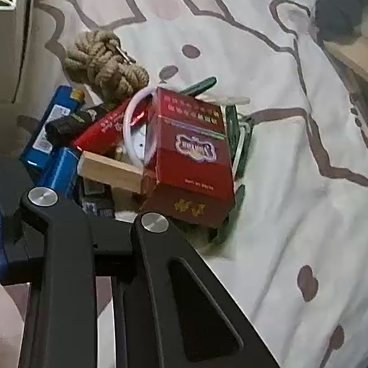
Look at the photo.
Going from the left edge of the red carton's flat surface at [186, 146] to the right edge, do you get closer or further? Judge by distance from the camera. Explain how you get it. Normal (right, down, forward): x=0.47, y=-0.58, z=-0.67
Result: further
